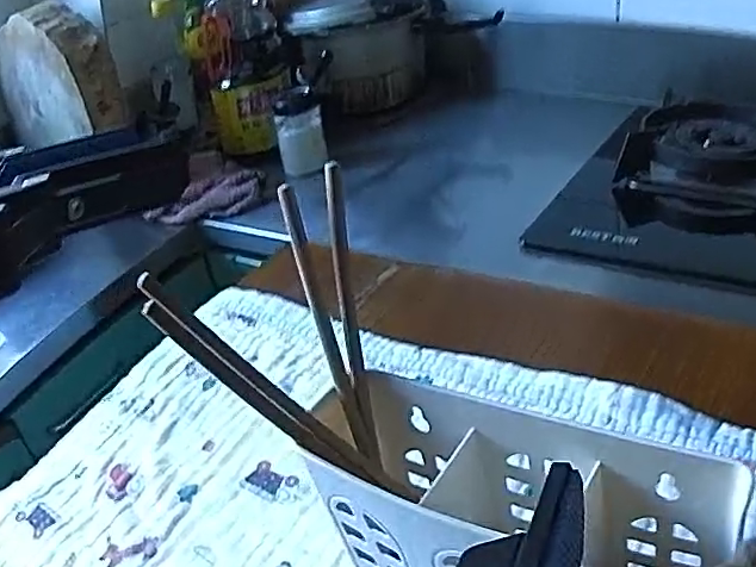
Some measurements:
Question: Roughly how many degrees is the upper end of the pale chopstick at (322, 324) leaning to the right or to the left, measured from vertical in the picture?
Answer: 17 degrees left

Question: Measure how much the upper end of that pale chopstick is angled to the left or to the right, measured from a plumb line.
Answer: 3 degrees left

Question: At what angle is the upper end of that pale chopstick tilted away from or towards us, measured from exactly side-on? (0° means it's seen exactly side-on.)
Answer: 8 degrees towards

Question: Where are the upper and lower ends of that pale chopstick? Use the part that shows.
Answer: (283, 183) and (370, 462)

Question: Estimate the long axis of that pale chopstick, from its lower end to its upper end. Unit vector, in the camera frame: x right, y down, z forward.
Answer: x=-0.28, y=-0.95, z=-0.10

